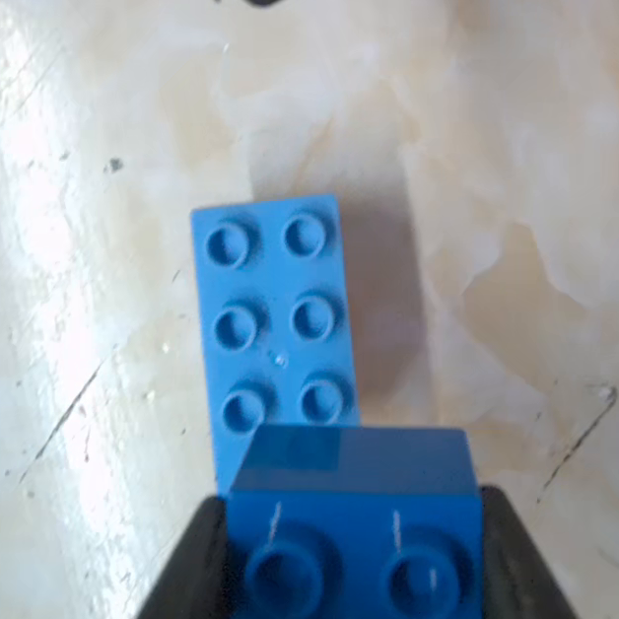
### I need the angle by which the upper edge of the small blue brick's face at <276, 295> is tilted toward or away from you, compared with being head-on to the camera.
toward by 6°

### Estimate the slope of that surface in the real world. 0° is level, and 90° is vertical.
2°

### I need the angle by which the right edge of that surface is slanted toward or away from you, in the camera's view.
toward by 6°

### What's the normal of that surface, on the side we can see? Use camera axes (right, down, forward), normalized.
[-0.06, 0.12, -0.99]

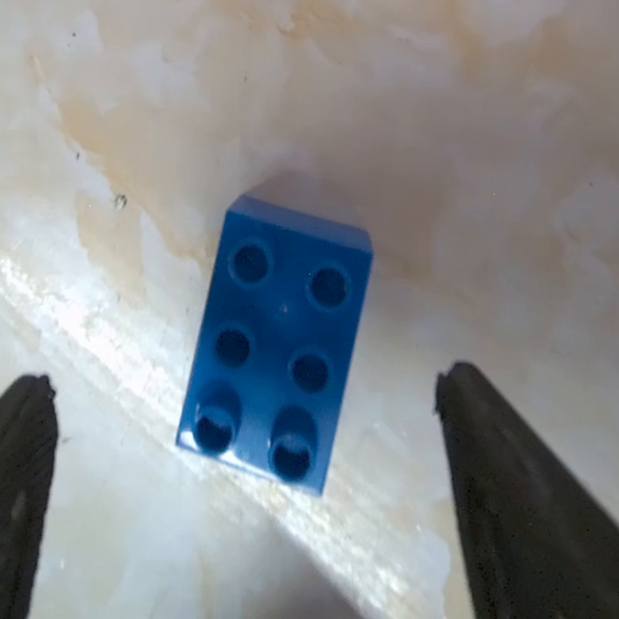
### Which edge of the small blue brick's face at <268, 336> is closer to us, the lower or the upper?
upper

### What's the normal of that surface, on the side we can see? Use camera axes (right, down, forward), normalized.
[0.01, 0.24, -0.97]

